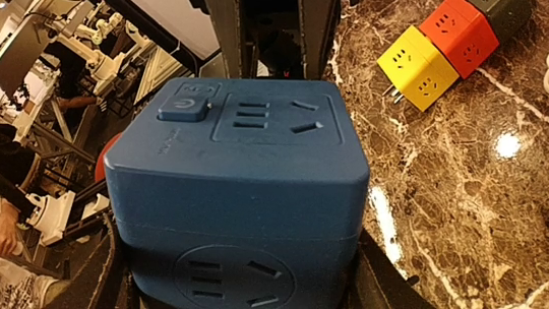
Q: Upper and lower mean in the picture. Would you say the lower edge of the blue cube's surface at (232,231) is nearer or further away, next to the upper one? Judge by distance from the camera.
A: further away
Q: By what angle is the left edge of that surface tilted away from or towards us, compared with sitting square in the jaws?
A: 4 degrees away
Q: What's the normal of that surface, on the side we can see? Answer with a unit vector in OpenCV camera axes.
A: x=-0.01, y=0.47, z=-0.88
